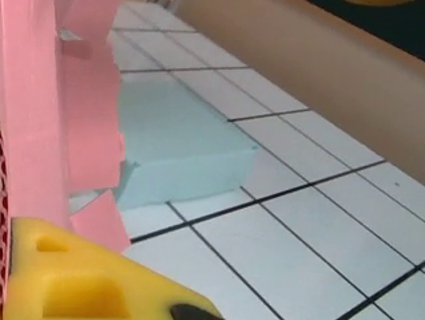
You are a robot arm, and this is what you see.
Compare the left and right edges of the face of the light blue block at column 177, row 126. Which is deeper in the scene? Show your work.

Normal (right, down, forward): (0.47, -0.76, -0.45)
Result: The right edge

